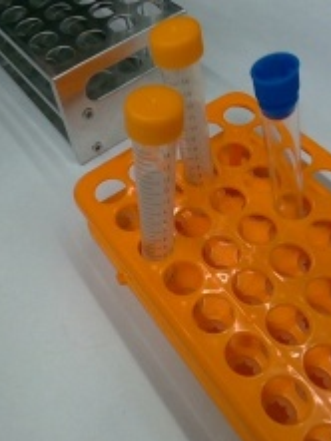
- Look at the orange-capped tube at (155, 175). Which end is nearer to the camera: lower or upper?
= the upper end
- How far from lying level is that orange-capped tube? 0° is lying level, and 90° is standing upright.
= 84 degrees
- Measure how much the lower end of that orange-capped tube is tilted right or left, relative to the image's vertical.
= right by 1 degree
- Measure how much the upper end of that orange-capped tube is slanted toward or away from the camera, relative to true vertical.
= away from the camera by 2 degrees
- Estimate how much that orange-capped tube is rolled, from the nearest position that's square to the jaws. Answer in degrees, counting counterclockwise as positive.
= 4
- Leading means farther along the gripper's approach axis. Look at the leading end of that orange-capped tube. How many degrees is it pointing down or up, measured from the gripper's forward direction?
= down by 53 degrees
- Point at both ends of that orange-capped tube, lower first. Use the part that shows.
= (157, 260) and (154, 86)
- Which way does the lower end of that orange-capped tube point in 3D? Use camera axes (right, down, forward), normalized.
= [-0.01, 0.61, 0.79]
